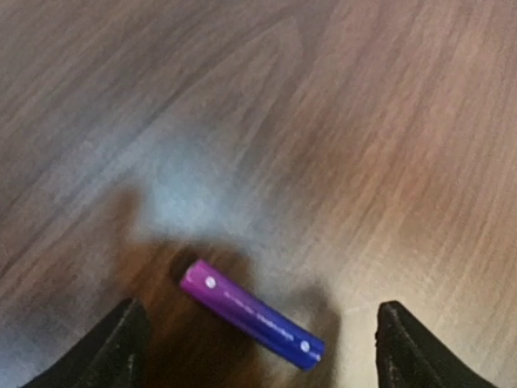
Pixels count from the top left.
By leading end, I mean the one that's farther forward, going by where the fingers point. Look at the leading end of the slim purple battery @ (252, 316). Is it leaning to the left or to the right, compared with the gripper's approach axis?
Left.

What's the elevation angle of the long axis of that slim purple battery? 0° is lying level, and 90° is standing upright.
2°.

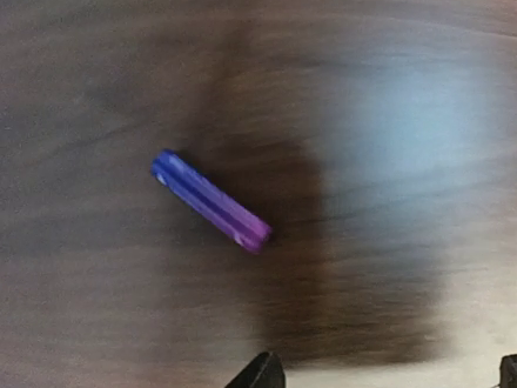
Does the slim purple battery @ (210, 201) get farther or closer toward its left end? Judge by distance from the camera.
Farther.

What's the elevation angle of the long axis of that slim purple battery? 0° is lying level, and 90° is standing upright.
0°.

